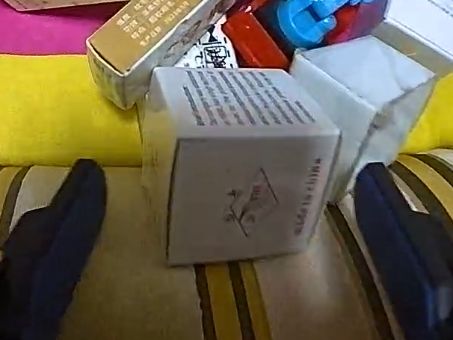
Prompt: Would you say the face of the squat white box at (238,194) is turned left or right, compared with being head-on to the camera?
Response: Right

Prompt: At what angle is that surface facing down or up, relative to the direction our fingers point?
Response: Down by 3 degrees

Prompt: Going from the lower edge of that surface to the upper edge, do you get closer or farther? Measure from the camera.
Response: Closer

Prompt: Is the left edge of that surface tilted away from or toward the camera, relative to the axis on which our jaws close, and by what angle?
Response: Toward the camera by 13 degrees

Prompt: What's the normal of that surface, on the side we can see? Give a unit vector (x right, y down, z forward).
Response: x=0.23, y=0.54, z=-0.81

